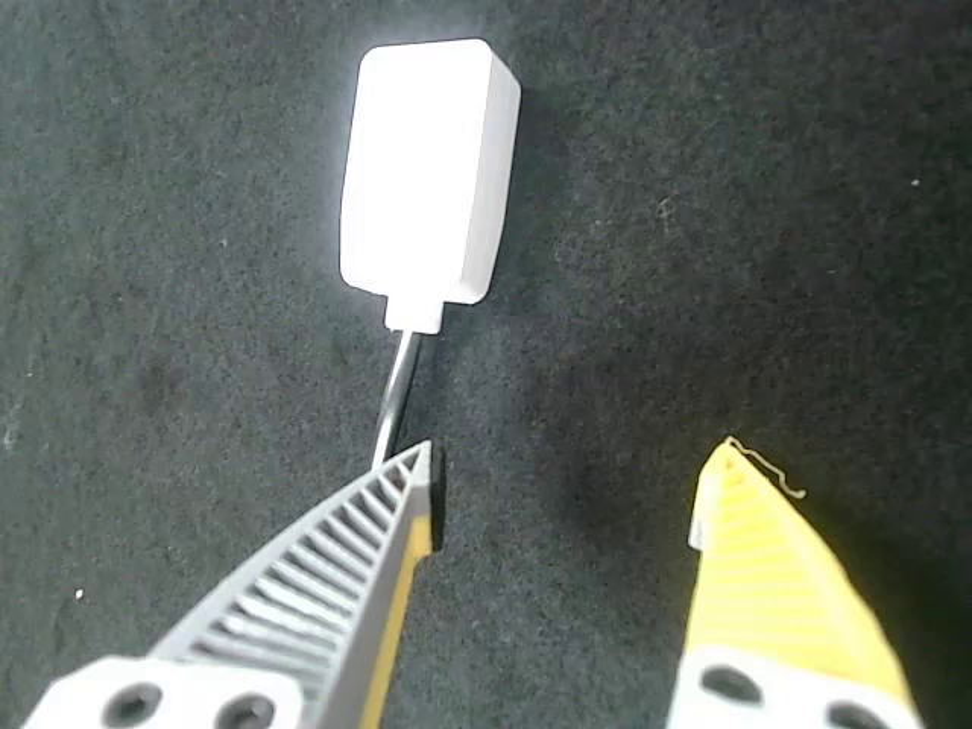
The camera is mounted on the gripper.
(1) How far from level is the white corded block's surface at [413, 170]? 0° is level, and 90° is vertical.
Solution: 3 degrees
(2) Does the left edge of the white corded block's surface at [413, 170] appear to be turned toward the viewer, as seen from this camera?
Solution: nope
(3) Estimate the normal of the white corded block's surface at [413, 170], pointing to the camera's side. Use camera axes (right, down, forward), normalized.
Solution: x=-0.39, y=-0.02, z=-0.92
